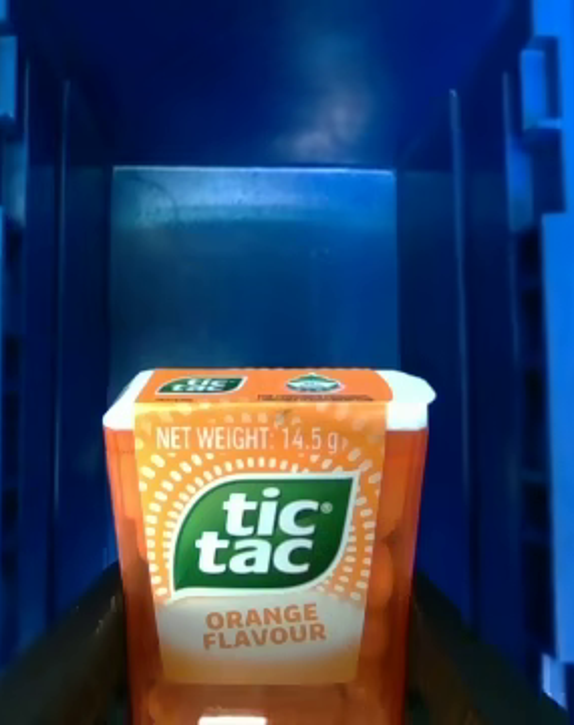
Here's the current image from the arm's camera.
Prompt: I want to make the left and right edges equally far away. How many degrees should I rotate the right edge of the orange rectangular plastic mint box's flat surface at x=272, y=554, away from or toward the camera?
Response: turn it toward the camera by 2 degrees

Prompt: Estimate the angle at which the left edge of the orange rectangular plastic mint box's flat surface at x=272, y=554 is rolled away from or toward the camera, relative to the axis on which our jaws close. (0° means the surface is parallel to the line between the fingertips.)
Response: toward by 4 degrees

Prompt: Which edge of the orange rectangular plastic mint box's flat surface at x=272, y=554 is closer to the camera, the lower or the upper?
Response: upper

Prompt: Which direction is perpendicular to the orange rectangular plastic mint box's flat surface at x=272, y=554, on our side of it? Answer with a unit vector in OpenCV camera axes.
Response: (0.05, 0.23, -0.97)

